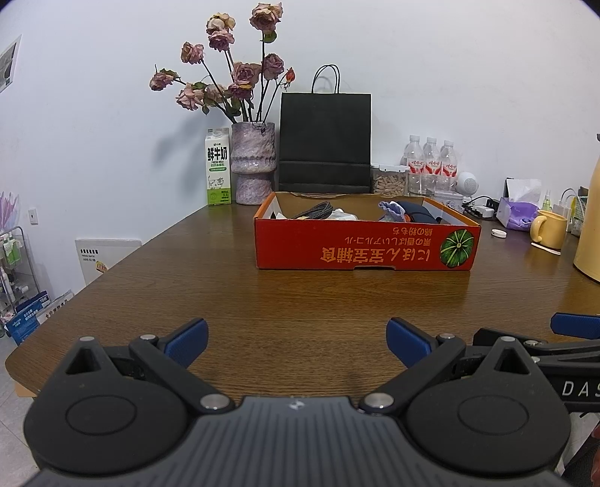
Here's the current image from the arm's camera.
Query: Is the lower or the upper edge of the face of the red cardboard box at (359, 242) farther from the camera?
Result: The lower edge
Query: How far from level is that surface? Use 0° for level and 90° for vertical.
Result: 87°
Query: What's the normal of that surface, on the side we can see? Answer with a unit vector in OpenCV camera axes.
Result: x=-0.02, y=0.38, z=-0.92
